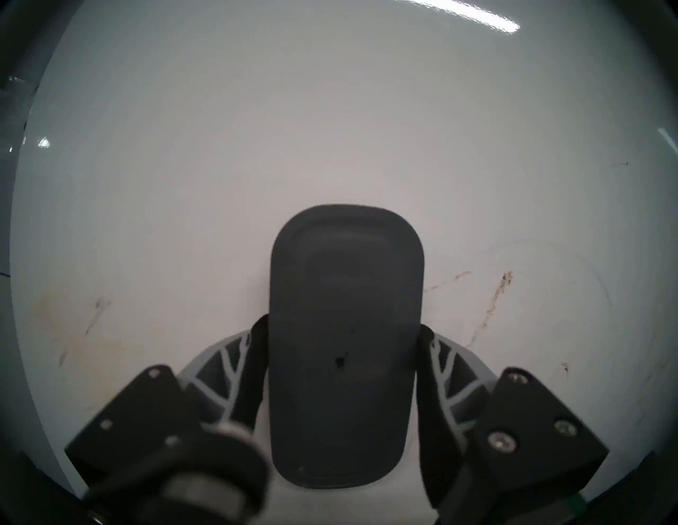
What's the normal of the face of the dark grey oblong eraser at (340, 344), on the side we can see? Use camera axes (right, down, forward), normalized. [0.12, 0.13, -0.98]
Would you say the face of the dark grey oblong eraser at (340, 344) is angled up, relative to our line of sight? no
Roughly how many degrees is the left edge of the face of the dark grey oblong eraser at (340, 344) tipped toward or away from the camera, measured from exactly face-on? toward the camera by 8°
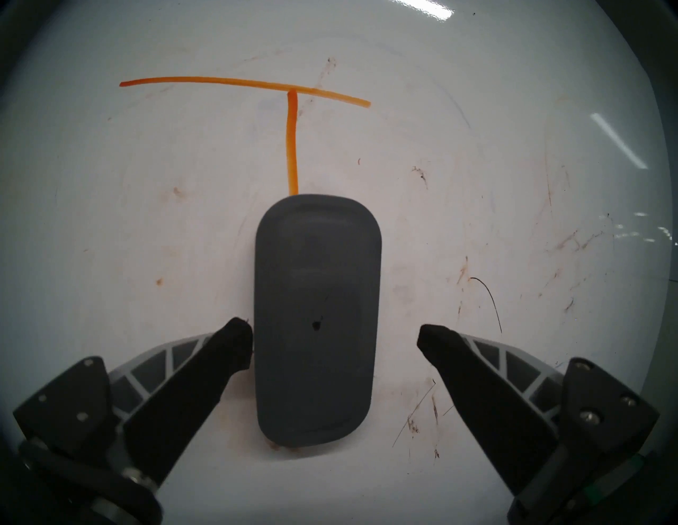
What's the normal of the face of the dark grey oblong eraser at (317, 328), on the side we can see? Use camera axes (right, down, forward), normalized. [0.32, 0.13, -0.94]
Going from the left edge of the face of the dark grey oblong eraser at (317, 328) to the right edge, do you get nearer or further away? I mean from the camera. further away
